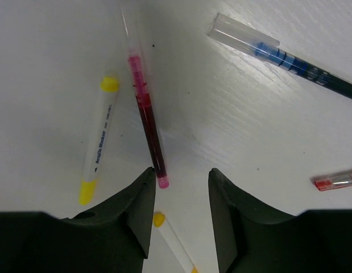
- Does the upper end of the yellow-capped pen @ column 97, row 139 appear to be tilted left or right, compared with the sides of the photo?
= Right.
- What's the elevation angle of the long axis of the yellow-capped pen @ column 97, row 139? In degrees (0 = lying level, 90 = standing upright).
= 1°.
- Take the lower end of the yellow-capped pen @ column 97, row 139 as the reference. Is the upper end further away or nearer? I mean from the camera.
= Nearer.
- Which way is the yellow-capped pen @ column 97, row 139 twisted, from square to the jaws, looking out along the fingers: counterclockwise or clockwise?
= Clockwise.
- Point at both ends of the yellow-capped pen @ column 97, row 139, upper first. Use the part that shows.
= column 111, row 76 and column 83, row 205
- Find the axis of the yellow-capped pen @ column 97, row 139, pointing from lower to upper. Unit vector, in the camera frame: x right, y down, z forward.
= x=0.34, y=-0.83, z=-0.44
